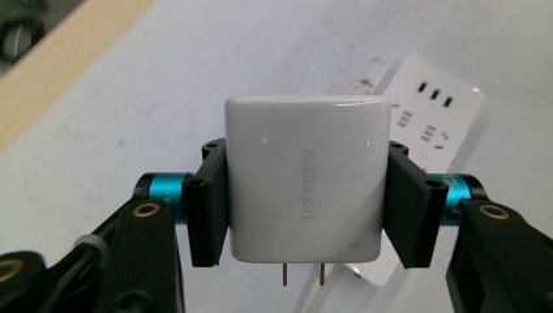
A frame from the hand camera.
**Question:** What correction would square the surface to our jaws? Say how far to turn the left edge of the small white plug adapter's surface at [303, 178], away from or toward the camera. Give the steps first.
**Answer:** Normal (right, down, forward): x=-0.04, y=0.21, z=-0.98
Line between the fingertips: x=1.00, y=0.00, z=0.00
Result: turn it 2 degrees toward the camera

